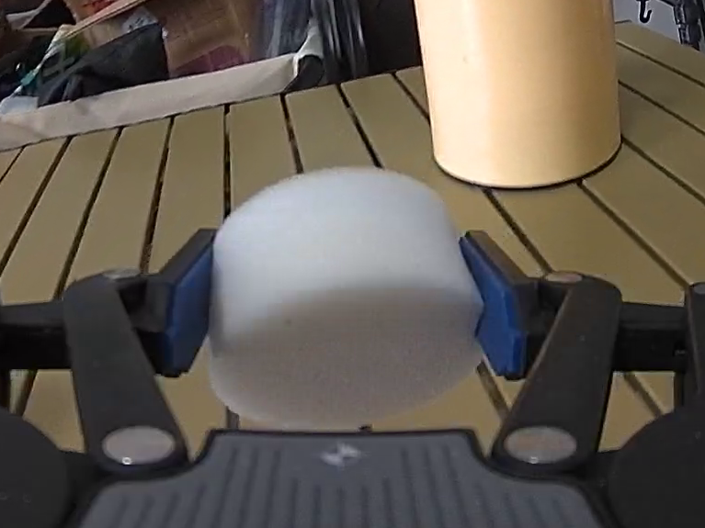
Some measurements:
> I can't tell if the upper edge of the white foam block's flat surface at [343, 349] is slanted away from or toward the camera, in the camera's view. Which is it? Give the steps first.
Normal (right, down, forward): (0.14, 0.62, -0.77)
Result: toward the camera
